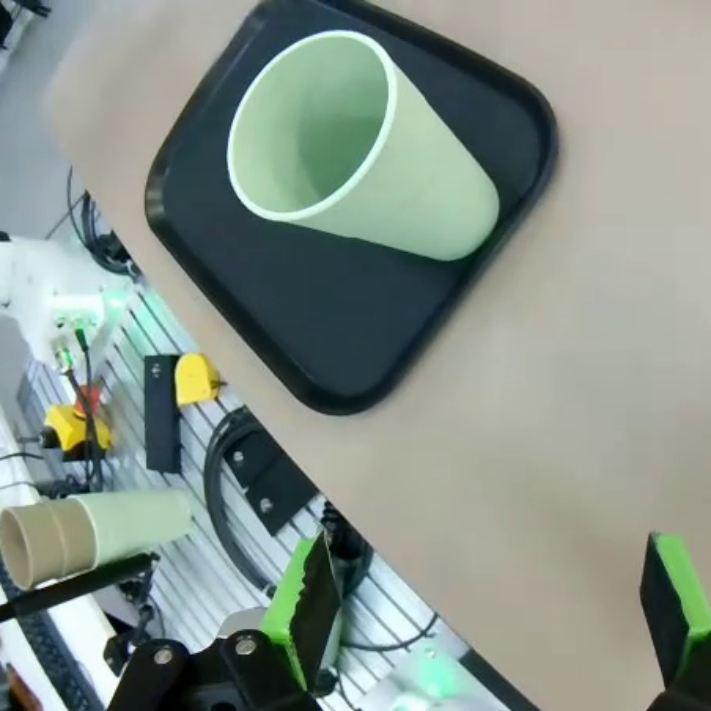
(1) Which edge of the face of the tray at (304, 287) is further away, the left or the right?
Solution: left
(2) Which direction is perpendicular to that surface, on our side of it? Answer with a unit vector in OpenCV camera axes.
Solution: [-0.54, -0.02, -0.84]
